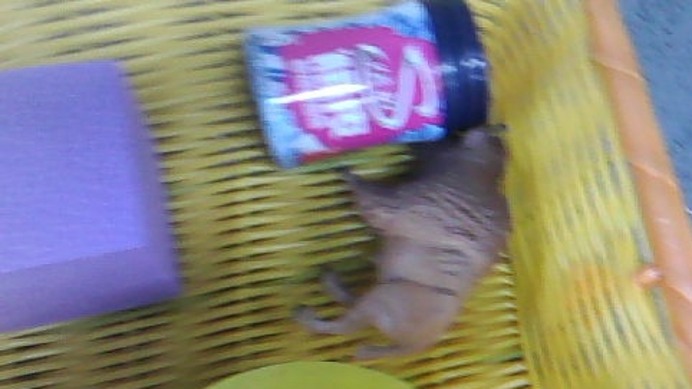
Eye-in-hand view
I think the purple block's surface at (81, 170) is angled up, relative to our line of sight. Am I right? yep
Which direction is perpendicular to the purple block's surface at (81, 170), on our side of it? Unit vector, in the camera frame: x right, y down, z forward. (0.00, -0.40, -0.92)
